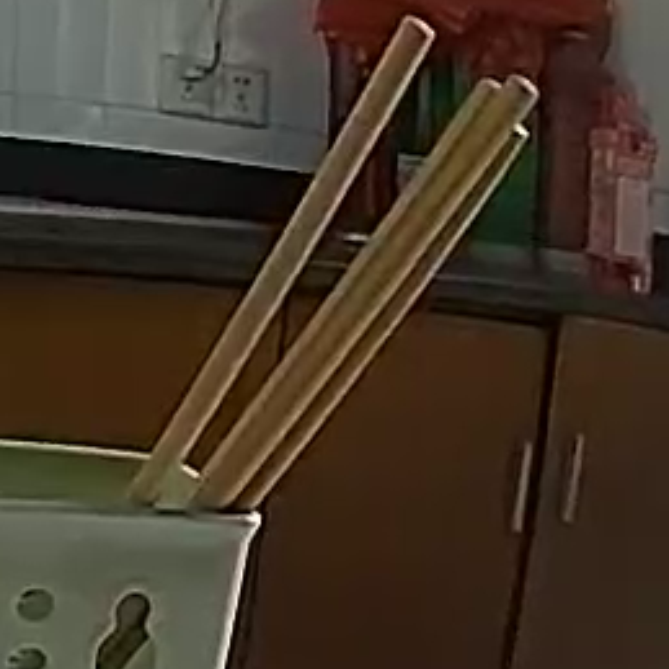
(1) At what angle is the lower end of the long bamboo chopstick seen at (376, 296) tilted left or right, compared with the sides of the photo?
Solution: 35 deg left
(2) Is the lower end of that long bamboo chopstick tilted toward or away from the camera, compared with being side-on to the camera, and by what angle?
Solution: 8 deg away
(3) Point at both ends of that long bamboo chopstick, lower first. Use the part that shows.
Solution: (220, 513) and (523, 77)
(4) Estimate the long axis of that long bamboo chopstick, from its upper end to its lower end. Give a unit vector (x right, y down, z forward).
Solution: [-0.59, 0.79, 0.17]
